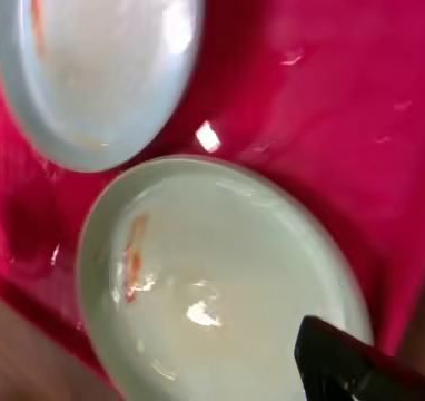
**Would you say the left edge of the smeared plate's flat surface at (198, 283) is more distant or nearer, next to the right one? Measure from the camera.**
more distant

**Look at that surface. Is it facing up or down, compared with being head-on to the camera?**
down

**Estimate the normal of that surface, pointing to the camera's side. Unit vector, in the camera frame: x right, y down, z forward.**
x=-0.45, y=0.16, z=-0.88

